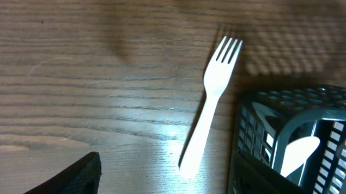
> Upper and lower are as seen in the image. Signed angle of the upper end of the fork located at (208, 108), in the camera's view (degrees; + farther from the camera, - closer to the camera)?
-22
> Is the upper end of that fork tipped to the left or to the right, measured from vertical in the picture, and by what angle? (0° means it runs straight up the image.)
Right by 17°
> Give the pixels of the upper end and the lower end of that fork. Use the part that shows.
(230, 37) and (186, 178)
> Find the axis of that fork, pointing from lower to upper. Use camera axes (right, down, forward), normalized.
x=0.22, y=-0.92, z=-0.31
